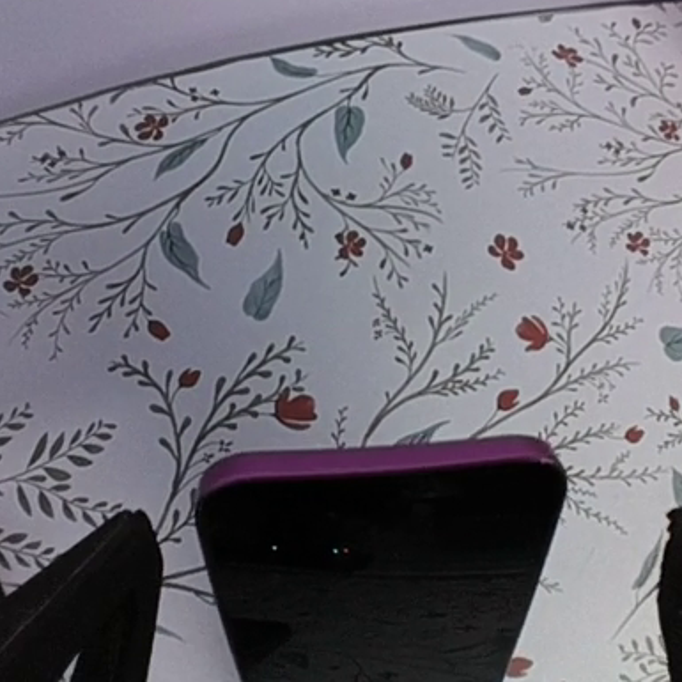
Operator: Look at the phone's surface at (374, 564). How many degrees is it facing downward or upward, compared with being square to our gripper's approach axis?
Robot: up by 3°
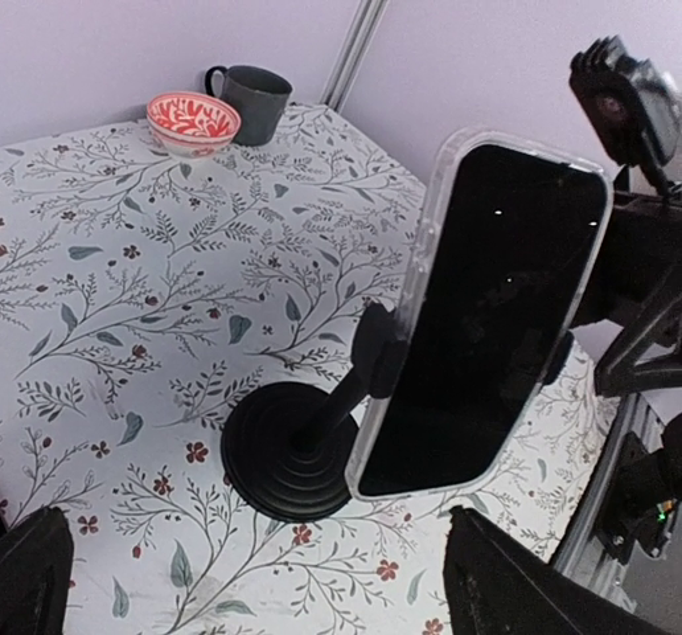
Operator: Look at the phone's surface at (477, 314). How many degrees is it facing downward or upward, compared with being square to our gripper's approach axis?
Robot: down by 3°
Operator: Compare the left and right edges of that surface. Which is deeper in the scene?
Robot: right
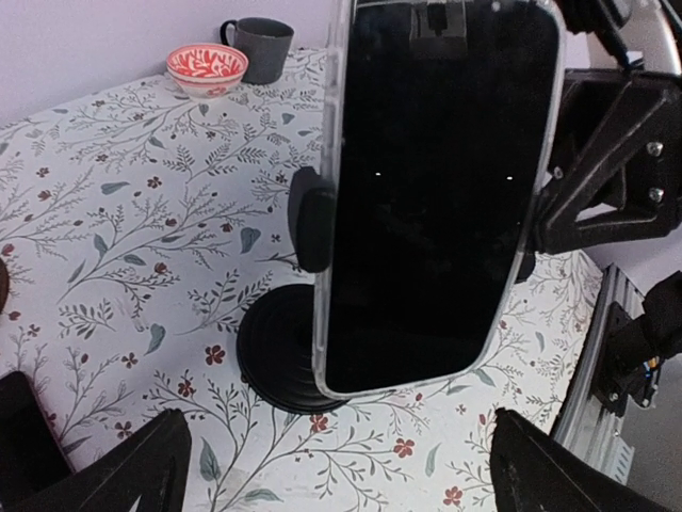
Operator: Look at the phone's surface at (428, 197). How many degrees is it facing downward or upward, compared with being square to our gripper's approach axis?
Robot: down by 3°
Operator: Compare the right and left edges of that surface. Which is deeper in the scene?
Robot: right
